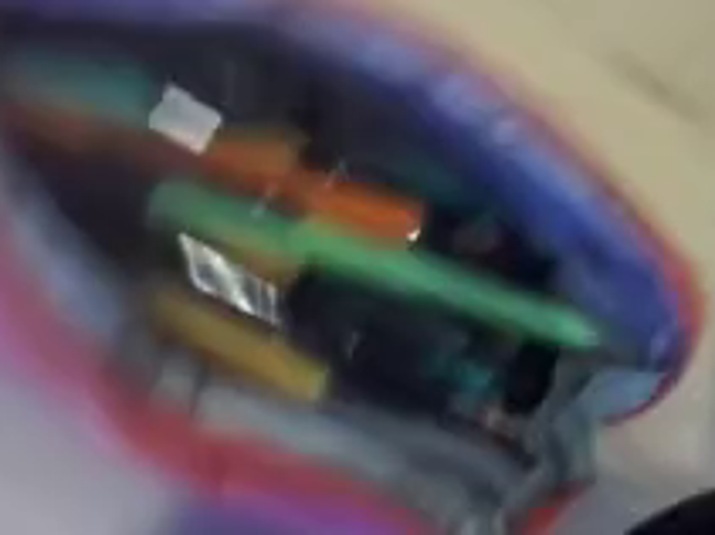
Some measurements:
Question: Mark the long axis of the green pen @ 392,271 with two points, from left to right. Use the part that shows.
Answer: 151,195 and 604,337

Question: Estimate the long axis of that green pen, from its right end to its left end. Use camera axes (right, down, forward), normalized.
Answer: (-0.95, -0.30, -0.12)

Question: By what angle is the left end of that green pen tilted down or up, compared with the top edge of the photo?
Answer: Up by 17°

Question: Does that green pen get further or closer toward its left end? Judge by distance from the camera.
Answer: Closer

